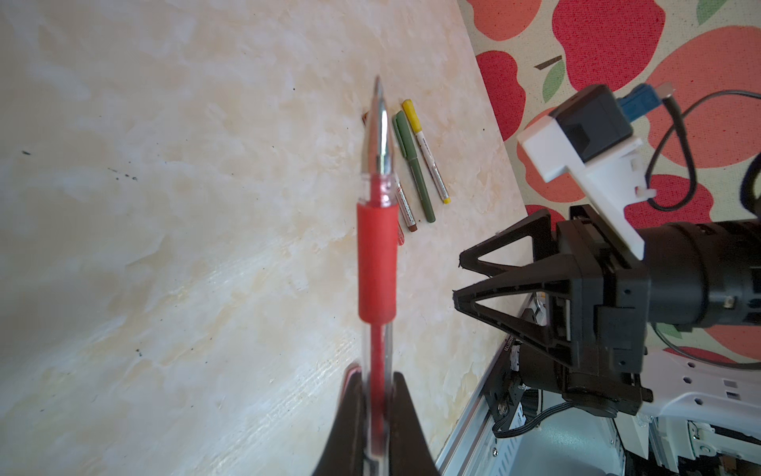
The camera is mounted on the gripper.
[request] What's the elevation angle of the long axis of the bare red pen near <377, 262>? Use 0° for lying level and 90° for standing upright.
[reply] 21 deg
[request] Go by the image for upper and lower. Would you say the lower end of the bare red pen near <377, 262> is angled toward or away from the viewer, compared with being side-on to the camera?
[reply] away
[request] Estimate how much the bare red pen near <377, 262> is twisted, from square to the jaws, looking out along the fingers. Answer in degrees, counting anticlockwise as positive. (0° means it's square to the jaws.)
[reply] 0
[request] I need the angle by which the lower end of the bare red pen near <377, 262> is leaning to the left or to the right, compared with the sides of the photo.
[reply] left by 1 deg
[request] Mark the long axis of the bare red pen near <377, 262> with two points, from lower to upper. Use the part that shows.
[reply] <375, 474> and <379, 77>
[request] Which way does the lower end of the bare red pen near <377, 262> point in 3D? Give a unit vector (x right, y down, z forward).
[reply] x=-0.01, y=0.96, z=0.26
